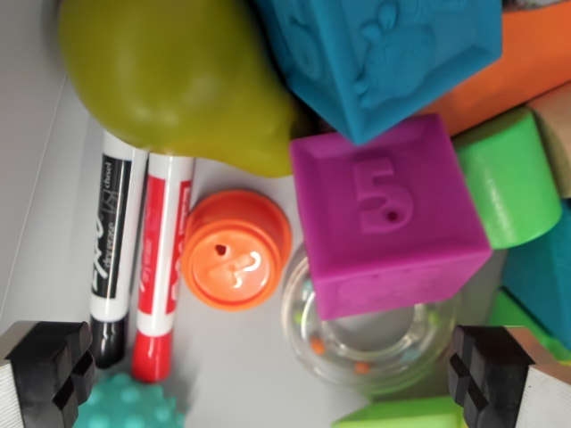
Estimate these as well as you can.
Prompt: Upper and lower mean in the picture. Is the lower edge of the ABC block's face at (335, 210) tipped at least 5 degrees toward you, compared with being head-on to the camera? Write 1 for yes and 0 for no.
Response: 1

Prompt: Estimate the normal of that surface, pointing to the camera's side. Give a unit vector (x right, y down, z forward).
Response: (-0.08, -0.33, -0.94)

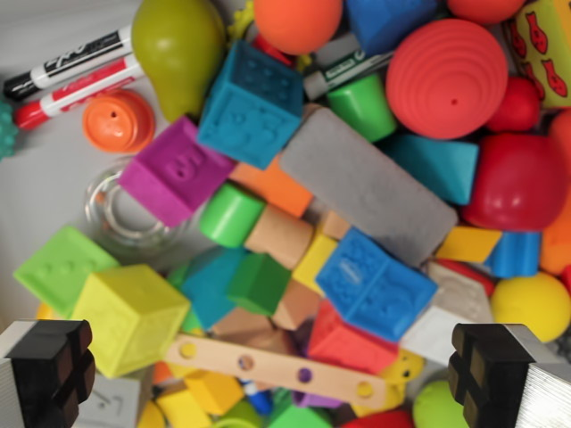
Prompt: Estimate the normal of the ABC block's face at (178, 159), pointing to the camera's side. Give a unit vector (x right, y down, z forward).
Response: (0.49, -0.16, -0.86)

